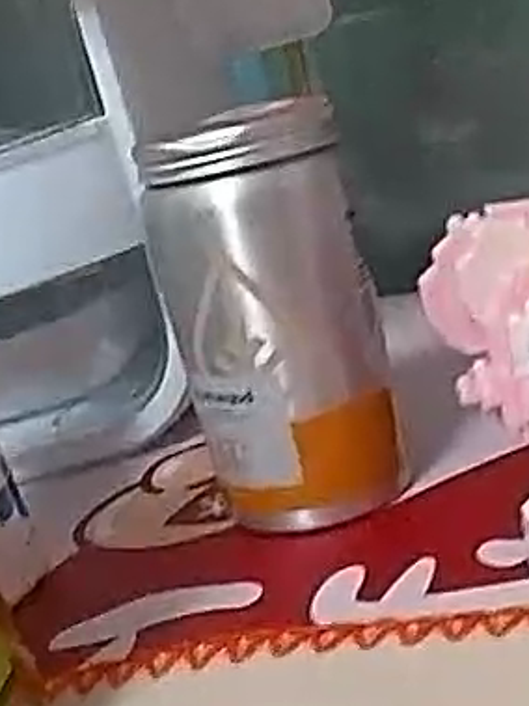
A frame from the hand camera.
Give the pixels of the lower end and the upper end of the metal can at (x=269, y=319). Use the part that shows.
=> (x=329, y=525) and (x=209, y=118)
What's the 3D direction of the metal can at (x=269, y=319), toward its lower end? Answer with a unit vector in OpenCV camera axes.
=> (0.28, 0.94, 0.20)
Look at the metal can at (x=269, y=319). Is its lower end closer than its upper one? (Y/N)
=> N
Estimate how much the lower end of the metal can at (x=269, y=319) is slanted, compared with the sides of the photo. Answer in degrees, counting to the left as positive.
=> -16
